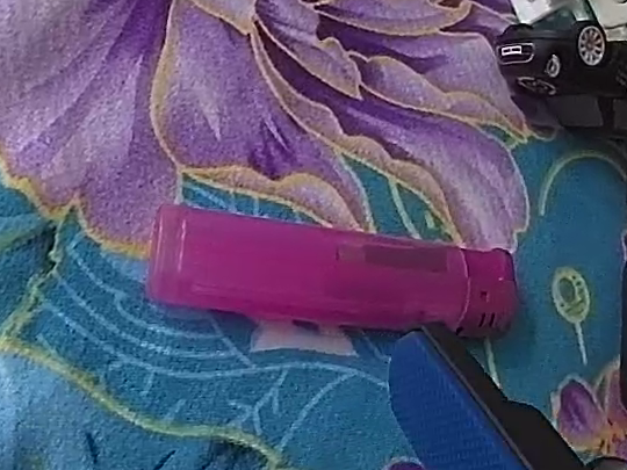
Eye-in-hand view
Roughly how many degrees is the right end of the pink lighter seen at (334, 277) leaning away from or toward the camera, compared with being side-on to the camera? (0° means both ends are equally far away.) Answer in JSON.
{"direction": "away", "degrees": 22}
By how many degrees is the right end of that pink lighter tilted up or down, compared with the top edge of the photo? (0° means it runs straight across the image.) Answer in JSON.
{"direction": "down", "degrees": 9}
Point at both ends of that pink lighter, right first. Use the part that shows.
(517, 302) and (151, 246)
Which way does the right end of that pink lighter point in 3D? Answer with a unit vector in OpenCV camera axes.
x=0.93, y=0.17, z=0.31
